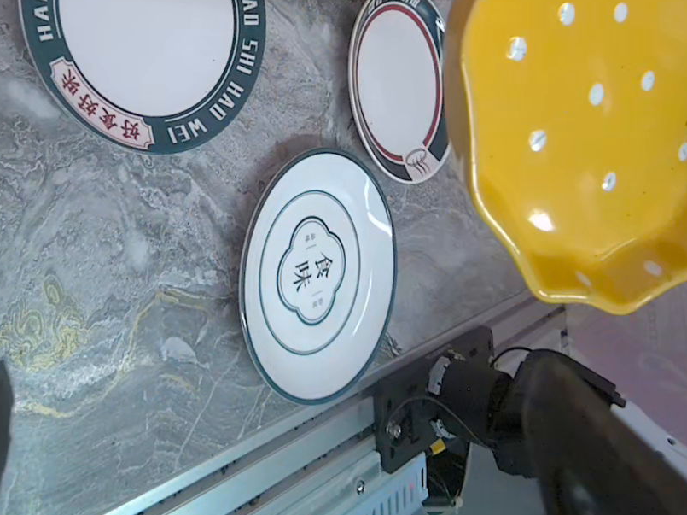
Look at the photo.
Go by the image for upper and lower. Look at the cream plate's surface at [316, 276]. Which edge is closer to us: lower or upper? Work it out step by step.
Normal (right, down, forward): [0.75, 0.11, -0.66]
Result: The upper edge.
